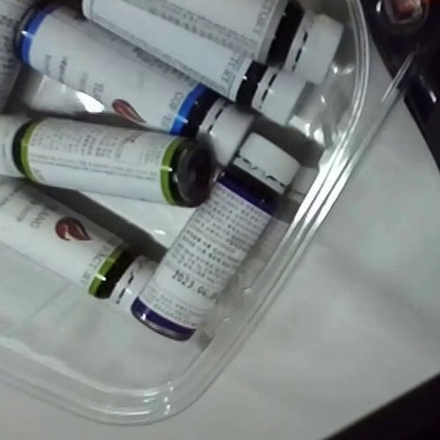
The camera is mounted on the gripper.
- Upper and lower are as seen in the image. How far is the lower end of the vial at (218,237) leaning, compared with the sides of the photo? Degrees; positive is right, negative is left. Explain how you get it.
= Ends: lower (157,332); upper (278,146)
Result: -33
